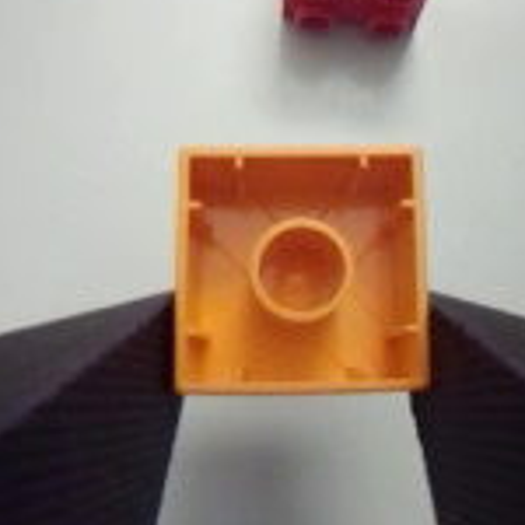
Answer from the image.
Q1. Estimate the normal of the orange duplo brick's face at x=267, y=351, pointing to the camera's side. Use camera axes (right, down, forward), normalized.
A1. (-0.04, -0.14, -0.99)

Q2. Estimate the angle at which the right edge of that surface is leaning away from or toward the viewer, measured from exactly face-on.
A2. 2° toward the viewer

